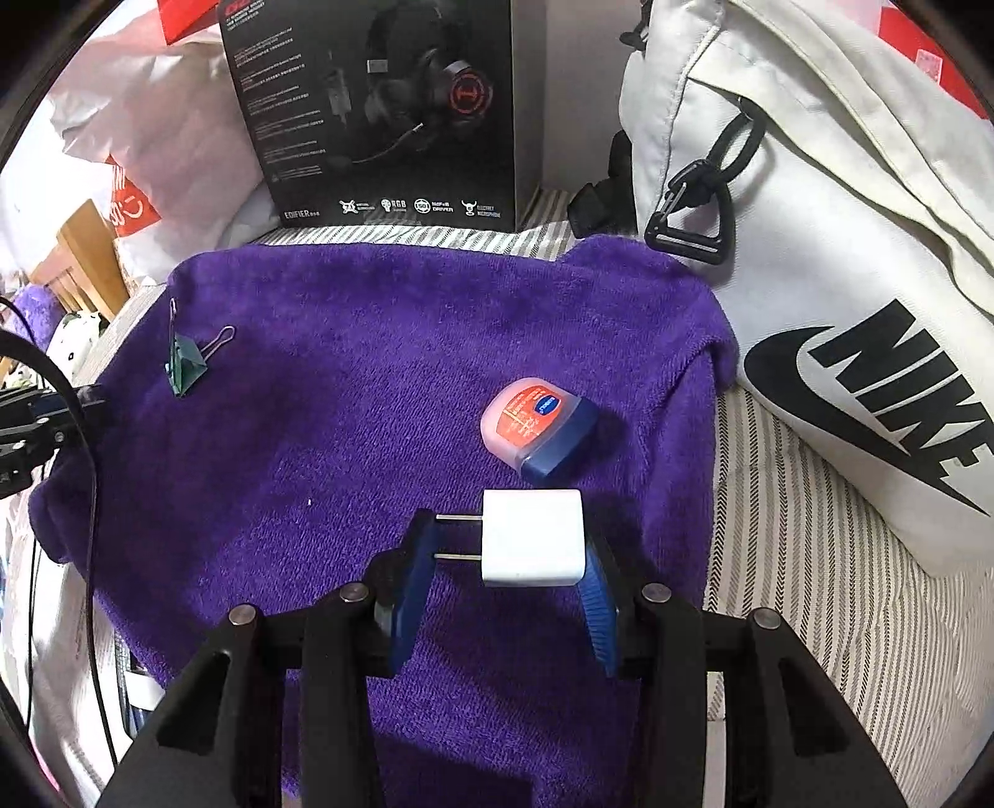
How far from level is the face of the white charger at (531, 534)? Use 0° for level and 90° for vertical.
2°
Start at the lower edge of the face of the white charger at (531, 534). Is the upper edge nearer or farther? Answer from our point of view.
farther
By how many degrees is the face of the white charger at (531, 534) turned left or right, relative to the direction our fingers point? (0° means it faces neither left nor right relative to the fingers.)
left by 5°
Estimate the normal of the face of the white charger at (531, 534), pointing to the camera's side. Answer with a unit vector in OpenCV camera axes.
[-0.08, -0.54, -0.84]
